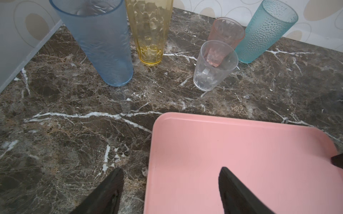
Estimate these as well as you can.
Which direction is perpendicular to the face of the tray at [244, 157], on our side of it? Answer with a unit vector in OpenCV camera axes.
x=0.13, y=-0.42, z=-0.90
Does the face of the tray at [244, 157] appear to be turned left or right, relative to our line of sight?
right
